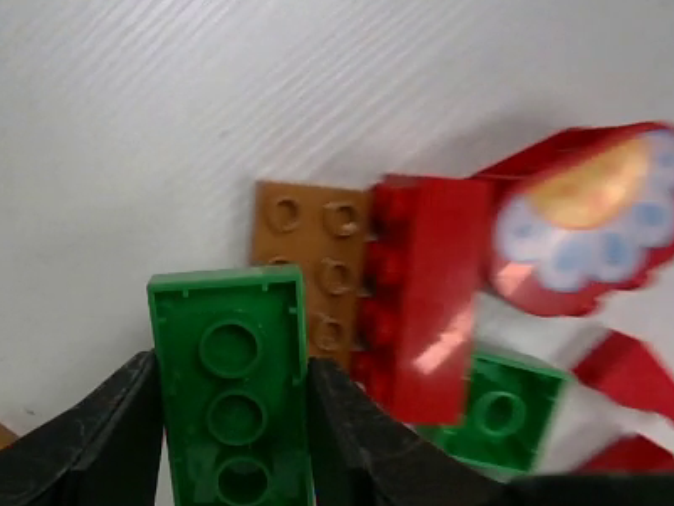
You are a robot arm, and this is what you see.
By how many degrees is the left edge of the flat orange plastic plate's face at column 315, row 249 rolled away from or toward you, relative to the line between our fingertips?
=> 0 degrees.
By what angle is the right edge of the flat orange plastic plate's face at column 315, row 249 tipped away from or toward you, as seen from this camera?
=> Away by 5 degrees.
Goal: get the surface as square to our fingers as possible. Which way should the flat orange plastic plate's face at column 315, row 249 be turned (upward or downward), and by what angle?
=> Turn it down by 41 degrees.
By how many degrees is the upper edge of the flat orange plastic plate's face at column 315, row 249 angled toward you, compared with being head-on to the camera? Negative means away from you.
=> 6
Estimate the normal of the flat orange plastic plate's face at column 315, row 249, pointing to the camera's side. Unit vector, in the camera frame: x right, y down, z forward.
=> [0.12, 0.11, -0.99]
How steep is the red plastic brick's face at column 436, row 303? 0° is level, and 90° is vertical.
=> 1 degree.
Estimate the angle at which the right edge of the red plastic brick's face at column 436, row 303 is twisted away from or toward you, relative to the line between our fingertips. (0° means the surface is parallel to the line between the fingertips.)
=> Away by 5 degrees.
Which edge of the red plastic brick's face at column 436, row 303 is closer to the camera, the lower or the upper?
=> Upper.
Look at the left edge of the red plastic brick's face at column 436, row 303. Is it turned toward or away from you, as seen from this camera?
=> Toward.
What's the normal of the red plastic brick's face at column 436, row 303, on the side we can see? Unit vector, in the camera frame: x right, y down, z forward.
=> [0.20, 0.15, -0.97]
